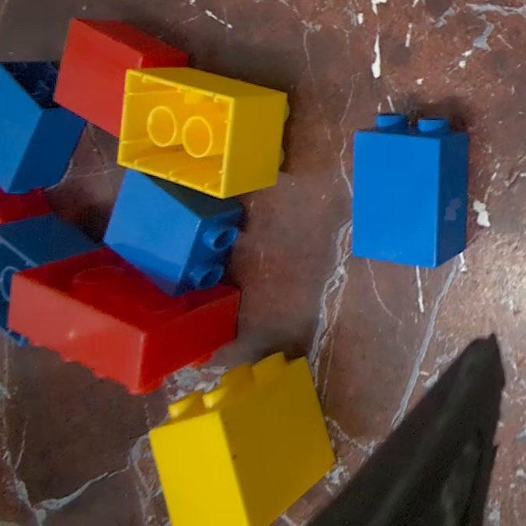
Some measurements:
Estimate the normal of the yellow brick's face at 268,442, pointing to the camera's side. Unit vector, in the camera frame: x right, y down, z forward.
(0.55, -0.21, -0.81)
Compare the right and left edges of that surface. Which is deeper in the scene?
the right edge
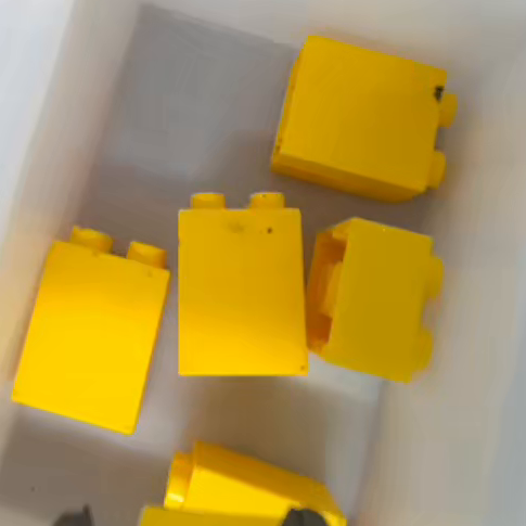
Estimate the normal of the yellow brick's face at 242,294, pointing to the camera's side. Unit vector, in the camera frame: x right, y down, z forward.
(0.07, -0.07, -1.00)
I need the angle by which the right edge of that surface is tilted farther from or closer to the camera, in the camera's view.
2 degrees farther from the camera
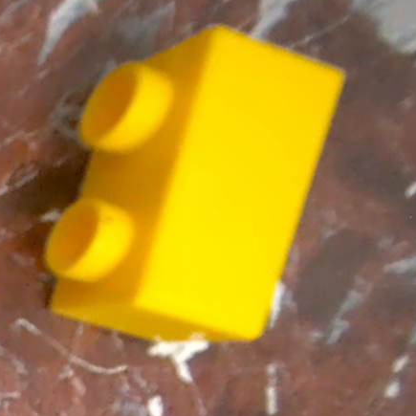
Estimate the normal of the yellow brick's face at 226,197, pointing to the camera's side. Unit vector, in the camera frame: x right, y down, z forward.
(0.73, -0.10, -0.68)
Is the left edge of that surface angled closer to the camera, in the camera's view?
yes
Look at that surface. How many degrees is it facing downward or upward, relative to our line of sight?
9 degrees upward
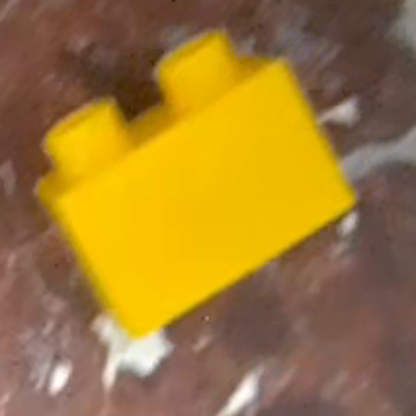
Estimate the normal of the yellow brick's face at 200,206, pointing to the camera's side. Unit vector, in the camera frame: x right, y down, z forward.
(0.29, 0.15, -0.94)
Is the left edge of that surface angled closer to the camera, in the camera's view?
yes
